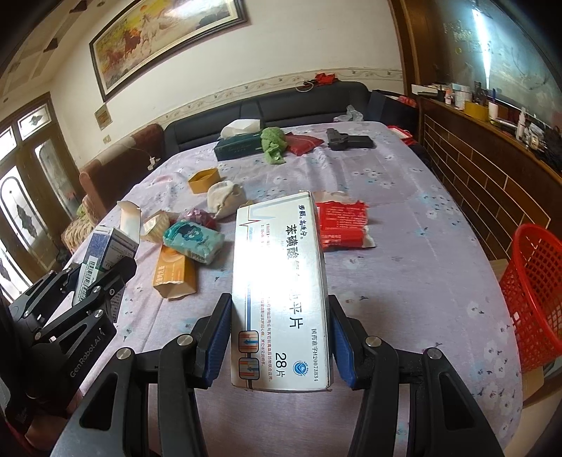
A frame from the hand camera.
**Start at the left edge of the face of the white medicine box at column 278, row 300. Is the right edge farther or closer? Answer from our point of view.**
closer

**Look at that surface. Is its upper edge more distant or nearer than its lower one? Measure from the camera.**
more distant

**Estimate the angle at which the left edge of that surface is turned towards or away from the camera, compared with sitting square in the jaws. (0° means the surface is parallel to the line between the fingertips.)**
away by 20 deg

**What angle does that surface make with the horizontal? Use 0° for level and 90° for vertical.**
19 deg

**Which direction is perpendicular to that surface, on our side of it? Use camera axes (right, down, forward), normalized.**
(-0.32, -0.51, -0.80)

